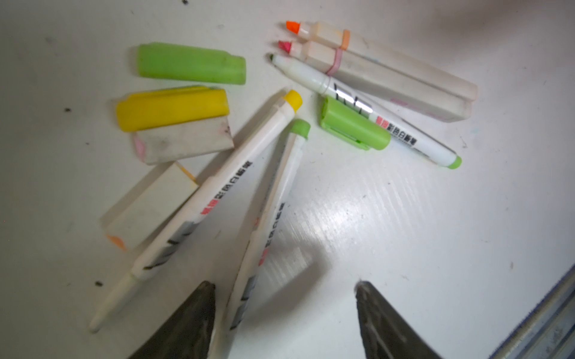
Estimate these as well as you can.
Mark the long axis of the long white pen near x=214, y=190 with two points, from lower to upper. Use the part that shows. x=89, y=329 and x=300, y=95
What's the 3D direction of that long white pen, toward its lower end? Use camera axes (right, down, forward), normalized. x=-0.67, y=0.73, z=-0.13
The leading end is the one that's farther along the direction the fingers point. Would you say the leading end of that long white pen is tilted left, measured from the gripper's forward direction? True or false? false
